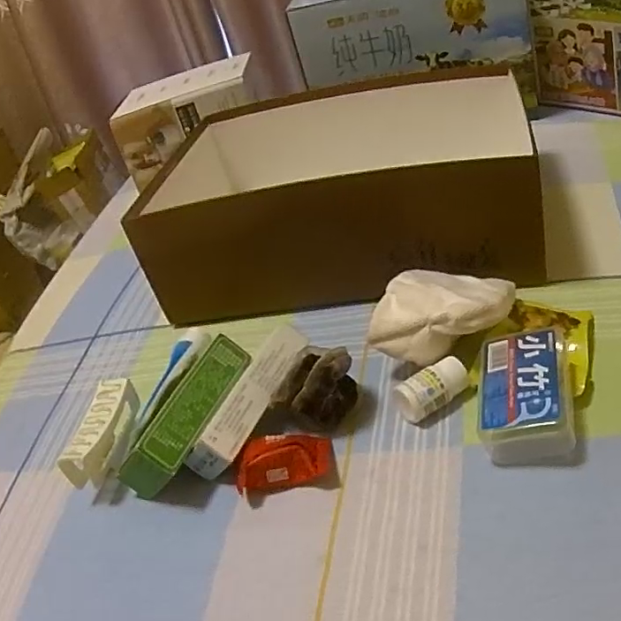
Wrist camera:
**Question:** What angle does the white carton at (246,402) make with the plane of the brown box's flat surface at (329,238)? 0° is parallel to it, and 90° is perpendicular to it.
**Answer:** 75°

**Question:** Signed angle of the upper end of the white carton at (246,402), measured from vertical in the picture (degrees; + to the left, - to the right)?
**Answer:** -33

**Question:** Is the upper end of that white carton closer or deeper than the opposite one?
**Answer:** Deeper

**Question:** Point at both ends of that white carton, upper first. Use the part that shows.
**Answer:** (295,329) and (200,476)

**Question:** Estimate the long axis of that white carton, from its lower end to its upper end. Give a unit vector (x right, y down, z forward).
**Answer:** x=0.41, y=-0.61, z=0.68

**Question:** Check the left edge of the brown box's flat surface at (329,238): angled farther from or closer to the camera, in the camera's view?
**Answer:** Farther from the camera

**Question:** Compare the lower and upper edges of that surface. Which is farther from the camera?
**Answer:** The lower edge

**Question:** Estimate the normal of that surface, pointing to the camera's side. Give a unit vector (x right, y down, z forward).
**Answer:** x=-0.17, y=0.61, z=-0.78

